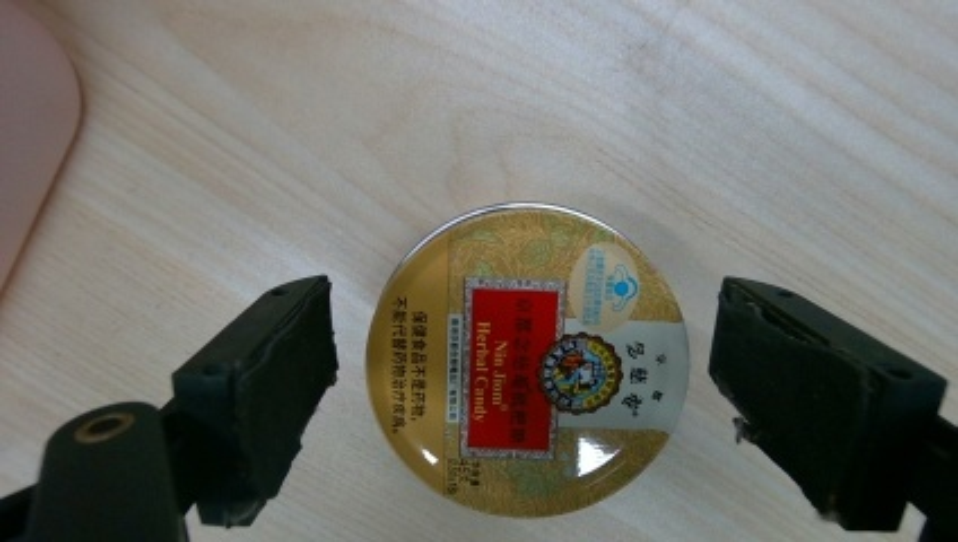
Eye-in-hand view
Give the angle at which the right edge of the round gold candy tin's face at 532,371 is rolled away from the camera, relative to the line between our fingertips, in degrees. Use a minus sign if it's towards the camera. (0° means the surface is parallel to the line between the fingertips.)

-1

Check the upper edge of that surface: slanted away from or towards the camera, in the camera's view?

Towards.

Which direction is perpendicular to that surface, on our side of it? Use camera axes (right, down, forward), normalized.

x=0.00, y=0.16, z=-0.99

